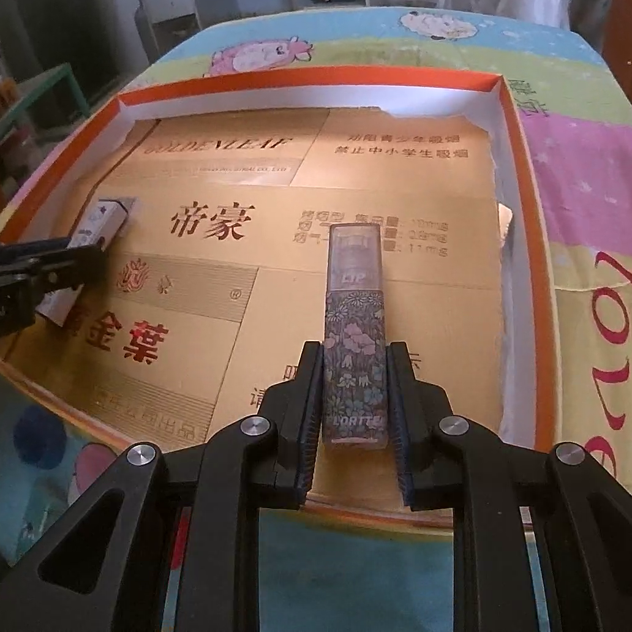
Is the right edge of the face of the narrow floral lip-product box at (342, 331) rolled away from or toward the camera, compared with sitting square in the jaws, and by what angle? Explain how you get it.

Normal (right, down, forward): (-0.15, -0.49, -0.86)
Line between the fingertips: (0.99, 0.01, -0.11)
Result: Toward the camera by 3°.

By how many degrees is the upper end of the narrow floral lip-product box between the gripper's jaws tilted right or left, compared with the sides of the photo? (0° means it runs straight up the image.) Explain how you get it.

Ends: upper (355, 222); lower (355, 449)
Result: 0°.

